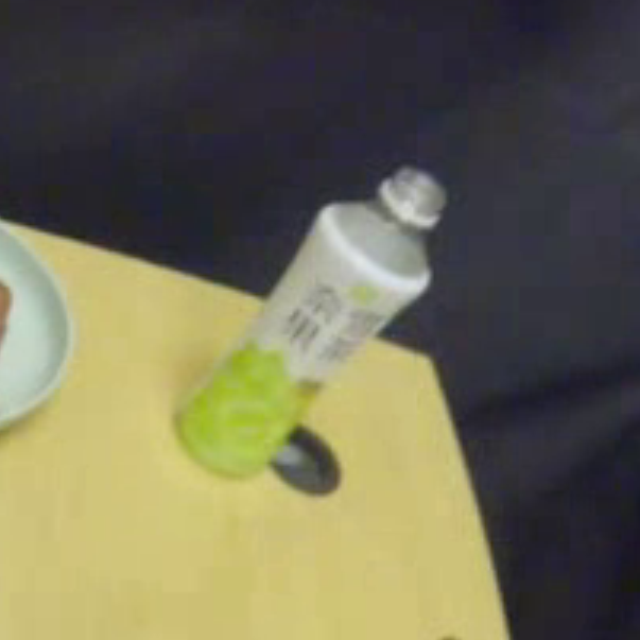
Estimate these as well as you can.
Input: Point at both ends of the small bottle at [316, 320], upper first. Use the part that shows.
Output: [427, 175] and [198, 463]
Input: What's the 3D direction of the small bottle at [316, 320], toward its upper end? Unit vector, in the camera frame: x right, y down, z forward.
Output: [0.52, -0.71, -0.47]
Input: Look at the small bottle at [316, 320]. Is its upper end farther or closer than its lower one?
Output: closer
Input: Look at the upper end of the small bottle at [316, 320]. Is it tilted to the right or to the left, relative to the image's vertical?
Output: to the right
